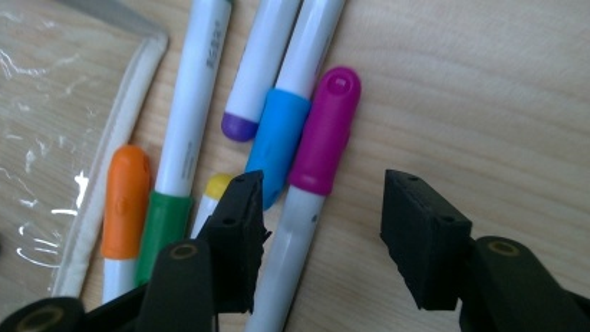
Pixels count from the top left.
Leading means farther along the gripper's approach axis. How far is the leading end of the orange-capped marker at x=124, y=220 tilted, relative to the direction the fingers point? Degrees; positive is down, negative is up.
-74
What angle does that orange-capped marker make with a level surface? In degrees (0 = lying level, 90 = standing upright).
2 degrees.
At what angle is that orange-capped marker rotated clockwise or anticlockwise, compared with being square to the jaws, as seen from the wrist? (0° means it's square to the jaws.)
6 degrees clockwise.
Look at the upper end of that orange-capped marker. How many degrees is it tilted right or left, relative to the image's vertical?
5 degrees right.
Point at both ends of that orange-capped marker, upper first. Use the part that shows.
x=131, y=145 and x=117, y=301
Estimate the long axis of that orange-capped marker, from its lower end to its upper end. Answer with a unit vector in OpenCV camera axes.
(0.11, -0.99, -0.01)
